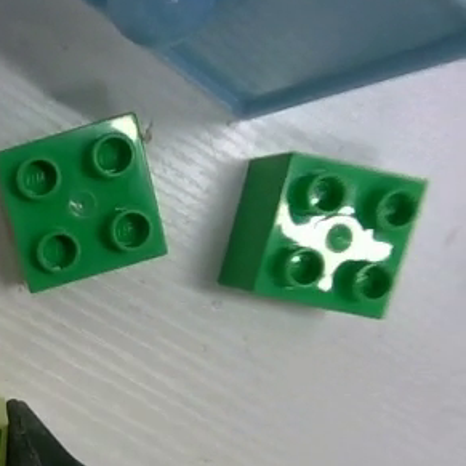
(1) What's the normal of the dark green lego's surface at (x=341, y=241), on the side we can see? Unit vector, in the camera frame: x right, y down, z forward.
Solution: (0.35, 0.02, -0.94)
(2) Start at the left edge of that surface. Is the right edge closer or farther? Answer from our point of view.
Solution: farther
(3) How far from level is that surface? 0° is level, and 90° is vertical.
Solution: 4 deg
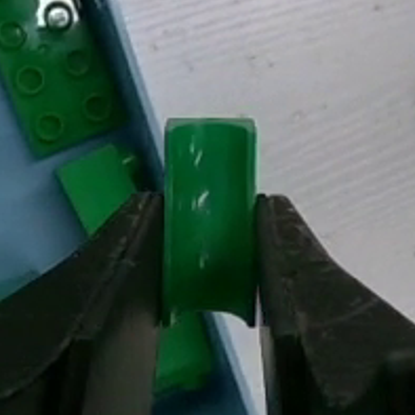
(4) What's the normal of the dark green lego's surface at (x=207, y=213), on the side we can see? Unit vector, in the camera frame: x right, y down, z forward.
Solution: (0.04, 0.02, -1.00)
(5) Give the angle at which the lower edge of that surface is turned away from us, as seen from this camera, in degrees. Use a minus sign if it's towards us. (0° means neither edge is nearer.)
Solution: 2
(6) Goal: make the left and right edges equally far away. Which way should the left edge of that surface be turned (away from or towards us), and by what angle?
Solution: turn it away from us by 2 deg
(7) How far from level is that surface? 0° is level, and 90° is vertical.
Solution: 7 deg
